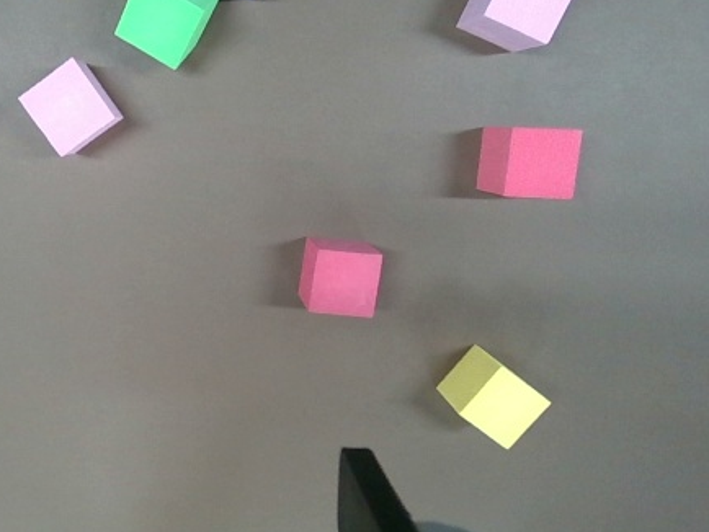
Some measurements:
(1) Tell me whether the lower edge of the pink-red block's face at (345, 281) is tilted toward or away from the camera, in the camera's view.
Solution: Away.
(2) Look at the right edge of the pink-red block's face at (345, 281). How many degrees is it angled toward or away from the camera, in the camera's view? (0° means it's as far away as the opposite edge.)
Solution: 13° away.
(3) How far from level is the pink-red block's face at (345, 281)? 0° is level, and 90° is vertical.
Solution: 1°.
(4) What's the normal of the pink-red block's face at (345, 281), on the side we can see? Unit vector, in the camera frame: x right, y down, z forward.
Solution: (0.23, 0.21, -0.95)
